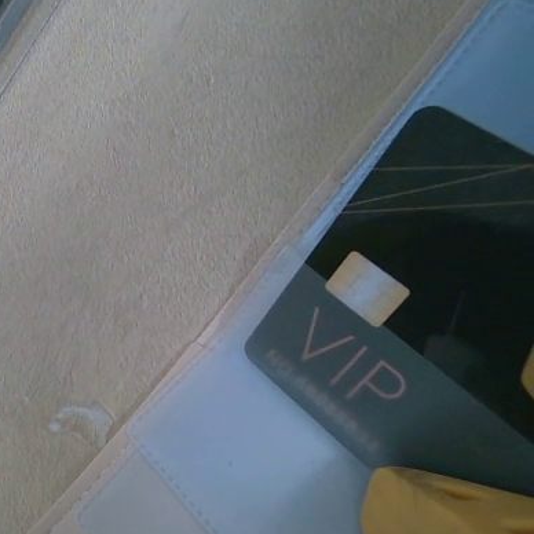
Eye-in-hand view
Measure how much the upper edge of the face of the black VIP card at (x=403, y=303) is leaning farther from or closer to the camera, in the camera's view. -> farther from the camera by 14°
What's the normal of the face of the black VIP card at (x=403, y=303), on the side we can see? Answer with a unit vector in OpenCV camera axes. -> (-0.18, -0.30, -0.94)
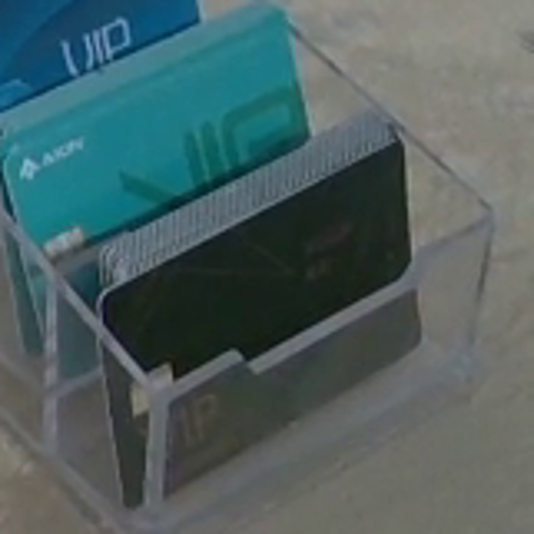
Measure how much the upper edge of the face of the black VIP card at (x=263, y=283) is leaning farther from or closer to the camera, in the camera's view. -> closer to the camera by 2°
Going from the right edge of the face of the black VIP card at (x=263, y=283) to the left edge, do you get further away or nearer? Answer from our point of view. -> nearer
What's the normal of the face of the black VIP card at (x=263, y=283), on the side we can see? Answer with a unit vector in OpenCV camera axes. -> (0.74, 0.01, -0.67)
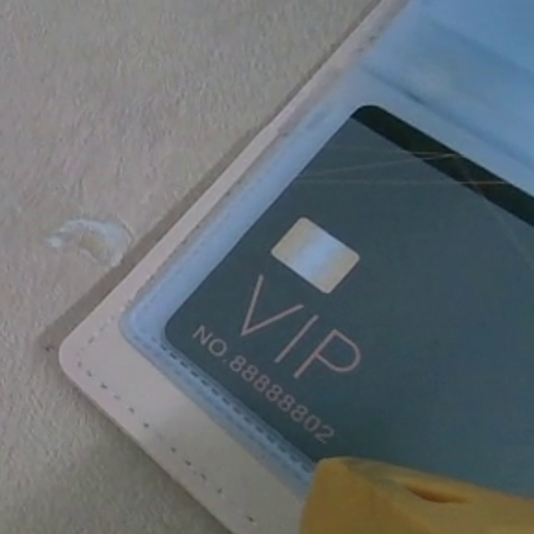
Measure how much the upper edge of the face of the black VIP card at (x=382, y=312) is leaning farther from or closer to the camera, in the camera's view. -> farther from the camera by 12°
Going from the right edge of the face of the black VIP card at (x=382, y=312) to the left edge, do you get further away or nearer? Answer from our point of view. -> nearer
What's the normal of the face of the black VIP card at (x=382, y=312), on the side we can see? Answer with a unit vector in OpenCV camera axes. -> (0.12, -0.26, -0.96)
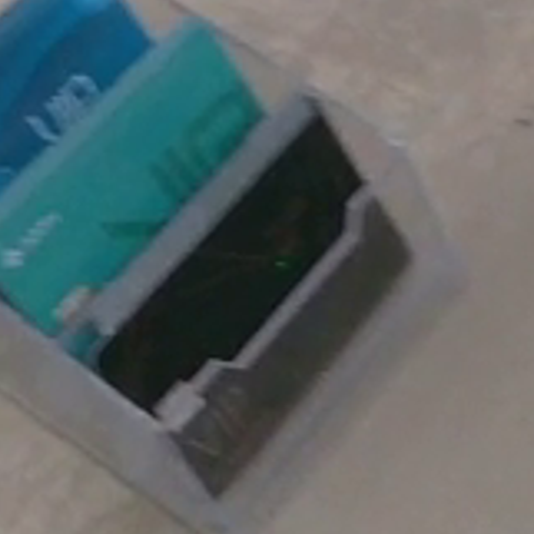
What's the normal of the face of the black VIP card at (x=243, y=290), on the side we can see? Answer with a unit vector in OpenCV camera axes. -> (0.53, -0.08, -0.85)
